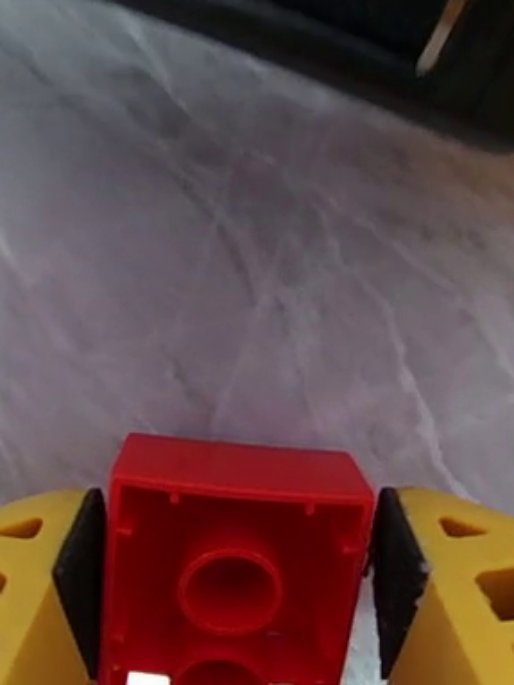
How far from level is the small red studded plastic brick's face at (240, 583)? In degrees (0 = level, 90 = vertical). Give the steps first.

Normal (right, down, forward): [0.04, 0.19, -0.98]
Up: [0.05, 0.18, -0.98]
Result: 1 deg

